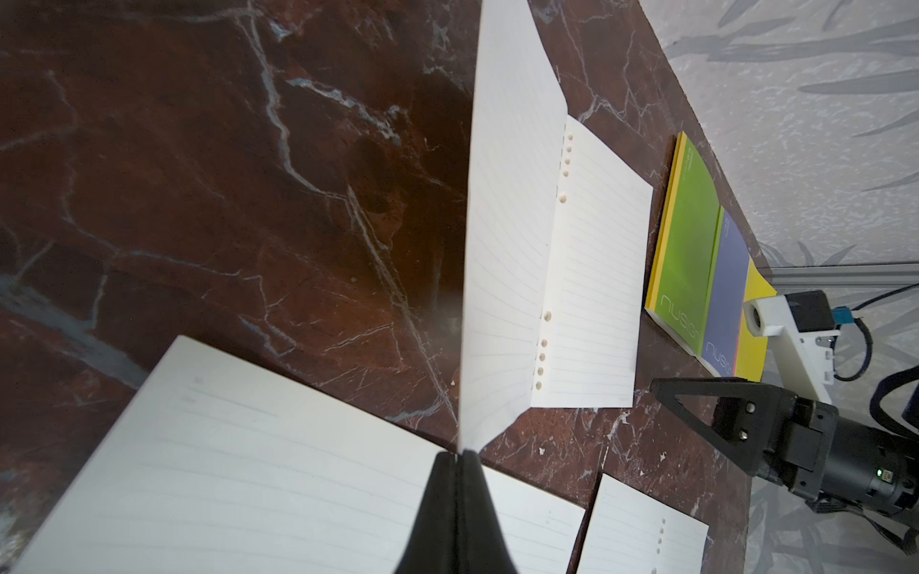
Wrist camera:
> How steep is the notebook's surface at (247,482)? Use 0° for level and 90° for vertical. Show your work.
Normal (right, down, forward): x=0.59, y=-0.02, z=-0.80
Up: x=0.59, y=0.00, z=-0.81
Result: 1 degree
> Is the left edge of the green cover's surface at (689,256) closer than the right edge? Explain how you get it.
Normal (right, down, forward): x=0.60, y=0.00, z=-0.80
Result: yep
